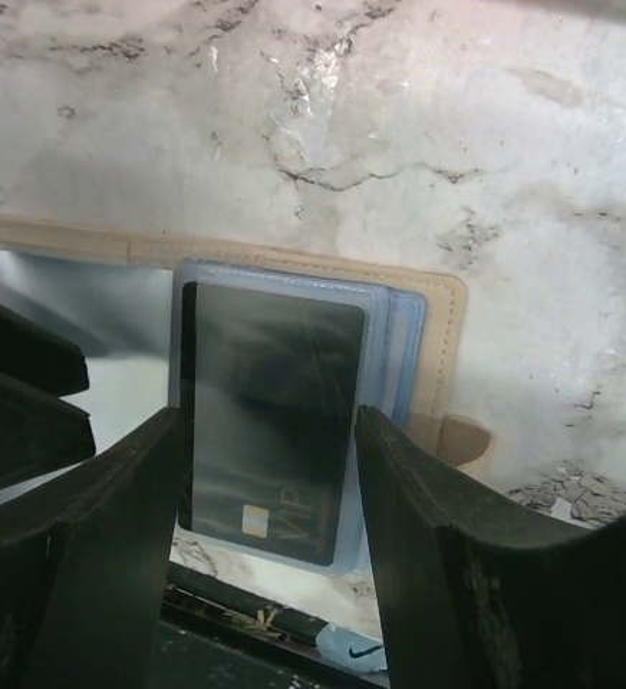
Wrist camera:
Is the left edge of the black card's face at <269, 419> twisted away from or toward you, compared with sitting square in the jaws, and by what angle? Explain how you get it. Normal (right, down, forward): (-0.21, 0.26, -0.94)
Line between the fingertips: (1.00, -0.01, 0.04)
Result: Away from me by 14 degrees.
